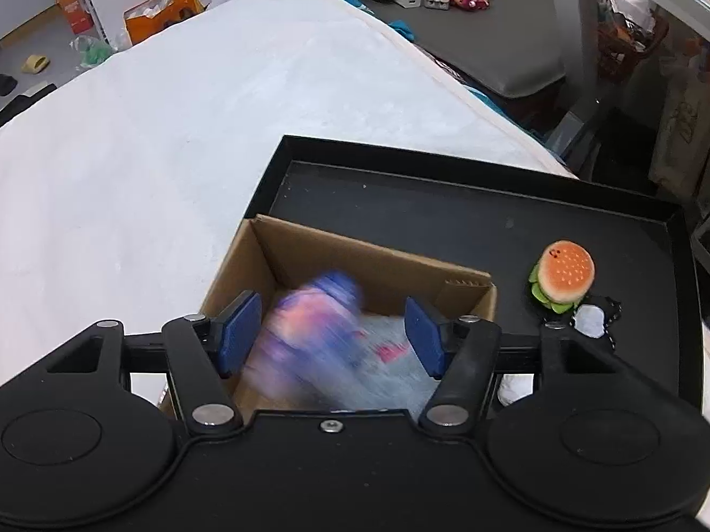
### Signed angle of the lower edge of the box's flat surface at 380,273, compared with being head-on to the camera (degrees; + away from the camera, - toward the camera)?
52

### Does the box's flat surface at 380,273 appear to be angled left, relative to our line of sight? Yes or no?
yes

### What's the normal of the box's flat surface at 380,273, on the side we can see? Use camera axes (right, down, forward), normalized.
x=-0.30, y=0.75, z=-0.59

